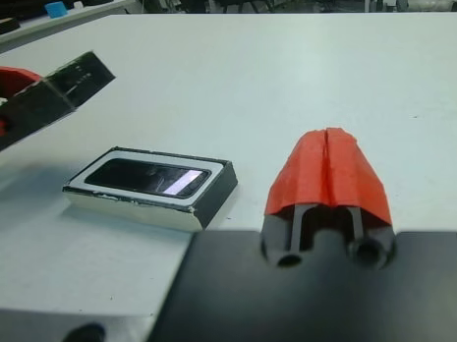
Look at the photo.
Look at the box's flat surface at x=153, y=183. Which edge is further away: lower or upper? Upper
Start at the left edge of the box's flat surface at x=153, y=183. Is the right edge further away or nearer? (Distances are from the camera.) Nearer
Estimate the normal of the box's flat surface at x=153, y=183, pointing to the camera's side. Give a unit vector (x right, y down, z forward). (-0.25, -0.77, -0.59)
